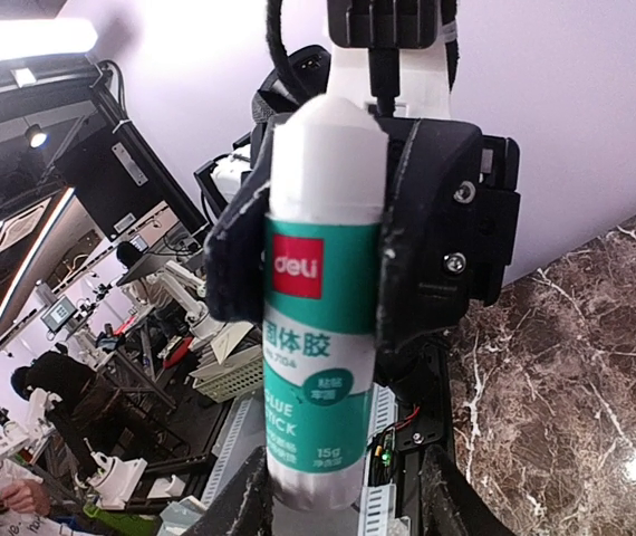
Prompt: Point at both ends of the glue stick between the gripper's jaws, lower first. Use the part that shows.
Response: x=313, y=510 and x=335, y=95

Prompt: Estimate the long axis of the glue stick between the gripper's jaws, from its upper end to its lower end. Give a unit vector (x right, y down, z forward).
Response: (-0.05, 0.97, 0.22)

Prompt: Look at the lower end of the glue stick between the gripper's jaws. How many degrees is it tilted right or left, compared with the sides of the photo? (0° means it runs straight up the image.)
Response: 3 degrees left

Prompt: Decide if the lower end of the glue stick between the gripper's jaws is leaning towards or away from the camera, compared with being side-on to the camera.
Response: away from the camera

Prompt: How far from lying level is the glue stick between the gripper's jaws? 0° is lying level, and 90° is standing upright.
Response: 51 degrees

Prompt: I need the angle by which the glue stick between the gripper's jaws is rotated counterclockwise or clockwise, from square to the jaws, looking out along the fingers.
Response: 5 degrees clockwise

